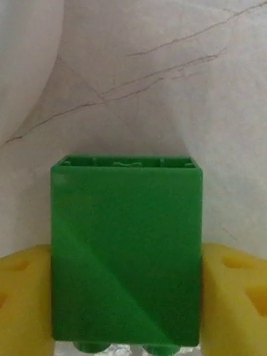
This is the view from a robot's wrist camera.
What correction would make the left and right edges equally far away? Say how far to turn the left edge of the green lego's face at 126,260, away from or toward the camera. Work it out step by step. Normal (right, down, forward): [-0.01, 0.16, -0.99]
Result: turn it 2 degrees toward the camera
